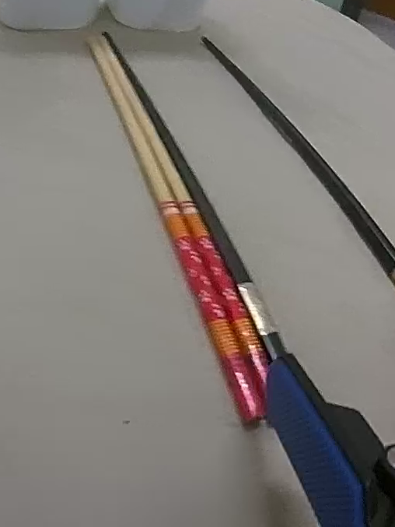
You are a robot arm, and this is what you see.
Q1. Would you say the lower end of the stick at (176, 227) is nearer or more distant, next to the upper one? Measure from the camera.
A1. nearer

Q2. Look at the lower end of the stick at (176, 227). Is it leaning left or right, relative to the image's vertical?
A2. right

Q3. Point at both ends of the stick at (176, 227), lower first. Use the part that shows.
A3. (254, 421) and (90, 36)

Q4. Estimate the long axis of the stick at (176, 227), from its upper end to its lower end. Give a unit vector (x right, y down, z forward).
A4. [0.33, 0.77, -0.55]

